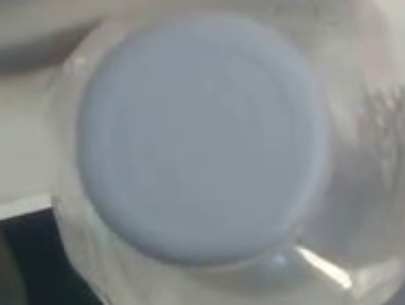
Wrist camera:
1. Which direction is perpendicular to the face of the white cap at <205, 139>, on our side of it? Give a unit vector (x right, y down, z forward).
x=-0.01, y=-0.11, z=-0.99
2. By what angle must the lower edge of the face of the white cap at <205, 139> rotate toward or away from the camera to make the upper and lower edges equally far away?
turn it 7 deg away from the camera
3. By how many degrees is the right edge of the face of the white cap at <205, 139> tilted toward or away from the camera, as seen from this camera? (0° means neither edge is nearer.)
0 deg
